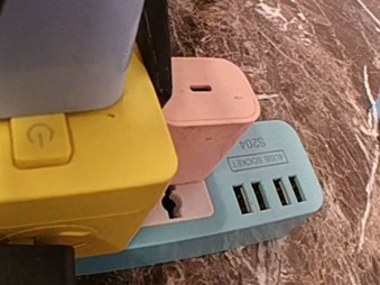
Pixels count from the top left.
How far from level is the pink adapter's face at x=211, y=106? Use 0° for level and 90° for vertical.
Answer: 1 degree
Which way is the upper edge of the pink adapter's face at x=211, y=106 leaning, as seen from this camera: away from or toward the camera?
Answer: Away
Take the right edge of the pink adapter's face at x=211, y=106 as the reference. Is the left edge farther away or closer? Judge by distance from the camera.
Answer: Closer
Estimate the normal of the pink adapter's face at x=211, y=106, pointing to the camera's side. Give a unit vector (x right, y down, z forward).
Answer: x=0.35, y=-0.53, z=-0.78
